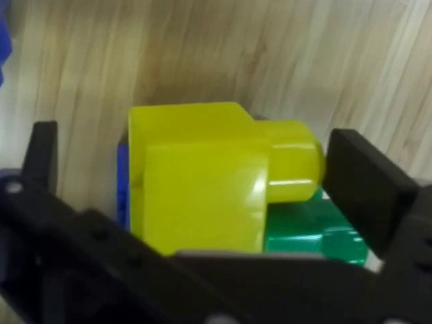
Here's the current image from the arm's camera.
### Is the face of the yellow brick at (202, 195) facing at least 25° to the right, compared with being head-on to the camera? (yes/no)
No.

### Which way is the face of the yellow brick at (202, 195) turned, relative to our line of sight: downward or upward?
Downward.

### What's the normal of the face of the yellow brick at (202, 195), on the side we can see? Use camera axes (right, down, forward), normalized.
(0.28, 0.32, -0.90)

